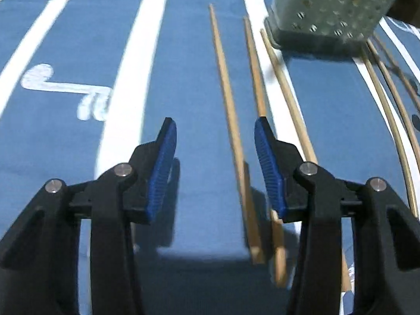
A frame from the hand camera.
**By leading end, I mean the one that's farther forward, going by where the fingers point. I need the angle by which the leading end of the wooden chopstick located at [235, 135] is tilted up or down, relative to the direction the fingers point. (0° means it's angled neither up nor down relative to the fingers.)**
up by 32 degrees

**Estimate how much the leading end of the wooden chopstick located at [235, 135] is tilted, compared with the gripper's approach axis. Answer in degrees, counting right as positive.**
-8

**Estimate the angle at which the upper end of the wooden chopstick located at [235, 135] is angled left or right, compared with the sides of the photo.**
left by 10 degrees

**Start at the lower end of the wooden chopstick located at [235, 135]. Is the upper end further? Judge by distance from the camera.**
yes

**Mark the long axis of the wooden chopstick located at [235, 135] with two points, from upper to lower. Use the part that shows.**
[210, 5] and [257, 264]

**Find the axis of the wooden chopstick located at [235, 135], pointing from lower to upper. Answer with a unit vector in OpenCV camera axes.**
(-0.11, -0.93, 0.36)

